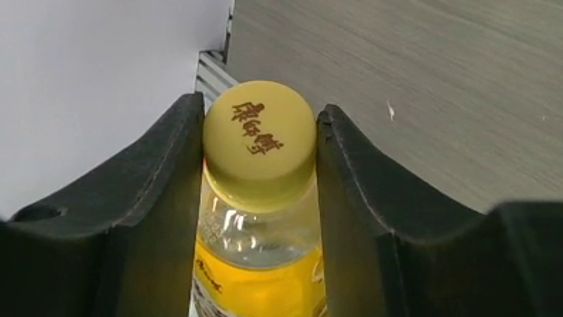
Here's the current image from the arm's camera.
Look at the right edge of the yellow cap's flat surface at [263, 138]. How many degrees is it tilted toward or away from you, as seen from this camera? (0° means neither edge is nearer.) away by 1°
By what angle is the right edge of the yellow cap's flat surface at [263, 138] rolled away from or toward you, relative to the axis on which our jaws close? away by 1°
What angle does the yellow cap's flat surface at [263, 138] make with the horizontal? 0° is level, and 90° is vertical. 67°
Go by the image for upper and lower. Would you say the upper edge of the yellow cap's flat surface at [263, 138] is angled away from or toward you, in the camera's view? away
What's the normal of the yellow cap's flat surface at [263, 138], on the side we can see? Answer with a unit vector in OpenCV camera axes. x=0.04, y=-0.42, z=-0.91
